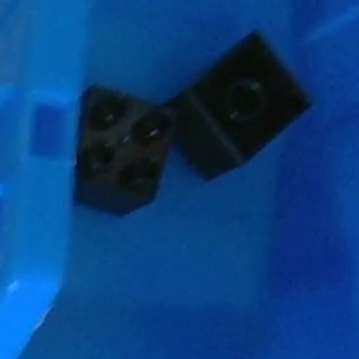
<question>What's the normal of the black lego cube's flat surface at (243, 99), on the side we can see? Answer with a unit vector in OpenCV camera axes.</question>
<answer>x=0.43, y=-0.24, z=-0.87</answer>
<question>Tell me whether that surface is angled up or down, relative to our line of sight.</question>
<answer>up</answer>
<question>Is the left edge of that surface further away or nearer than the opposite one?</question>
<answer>nearer</answer>
